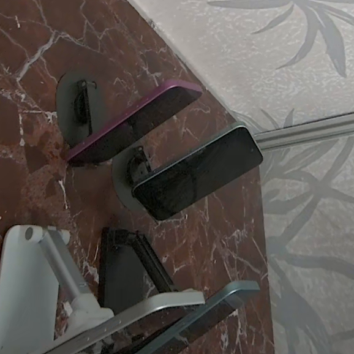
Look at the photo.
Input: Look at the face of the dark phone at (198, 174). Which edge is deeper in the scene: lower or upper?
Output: the lower edge
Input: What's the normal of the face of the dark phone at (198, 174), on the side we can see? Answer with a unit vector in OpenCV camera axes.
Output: [0.20, 0.73, -0.65]
